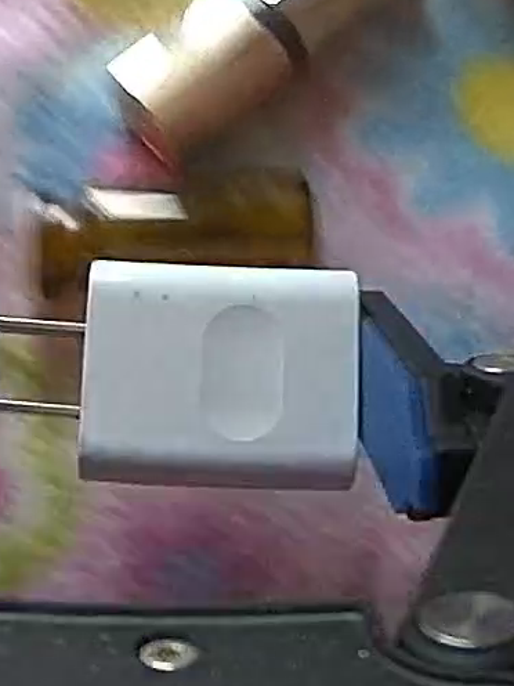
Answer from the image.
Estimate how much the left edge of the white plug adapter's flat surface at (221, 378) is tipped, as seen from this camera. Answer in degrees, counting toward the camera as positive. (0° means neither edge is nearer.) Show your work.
Normal (right, down, forward): [0.09, -0.07, -0.99]
Result: 3
